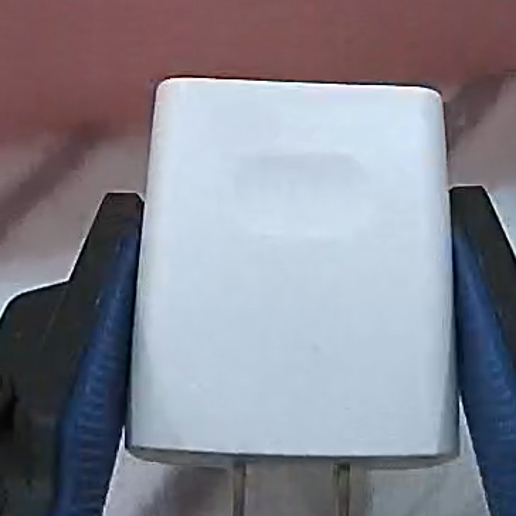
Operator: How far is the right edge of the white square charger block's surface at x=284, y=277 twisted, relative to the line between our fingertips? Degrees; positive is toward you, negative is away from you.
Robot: -3
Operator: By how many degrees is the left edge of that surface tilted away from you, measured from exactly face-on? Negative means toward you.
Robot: -4
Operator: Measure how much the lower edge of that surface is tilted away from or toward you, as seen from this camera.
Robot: 17° toward me.
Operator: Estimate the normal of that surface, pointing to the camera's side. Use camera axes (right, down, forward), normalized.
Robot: (0.04, -0.32, -0.95)
